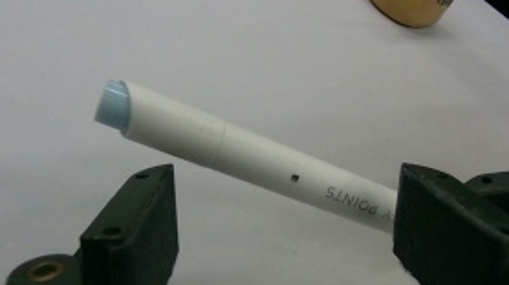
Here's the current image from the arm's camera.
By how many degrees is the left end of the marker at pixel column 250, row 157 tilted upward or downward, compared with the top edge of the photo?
Up by 20°.
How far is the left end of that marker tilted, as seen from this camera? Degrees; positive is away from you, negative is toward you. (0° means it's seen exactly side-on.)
-19
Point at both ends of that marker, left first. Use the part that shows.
column 98, row 102 and column 400, row 212
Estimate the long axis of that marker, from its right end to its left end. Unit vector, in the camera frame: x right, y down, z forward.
x=-0.90, y=-0.34, z=-0.28
